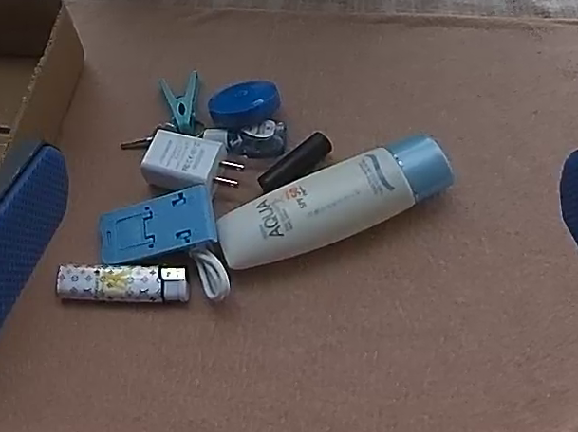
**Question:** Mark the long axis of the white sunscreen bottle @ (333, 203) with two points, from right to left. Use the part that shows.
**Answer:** (445, 153) and (219, 247)

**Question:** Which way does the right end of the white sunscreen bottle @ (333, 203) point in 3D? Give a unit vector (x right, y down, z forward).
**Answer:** [0.92, -0.38, 0.04]

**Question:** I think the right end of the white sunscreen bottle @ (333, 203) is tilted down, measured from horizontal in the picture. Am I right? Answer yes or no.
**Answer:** no

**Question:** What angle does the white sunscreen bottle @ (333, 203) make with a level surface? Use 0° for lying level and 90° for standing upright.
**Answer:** 4°

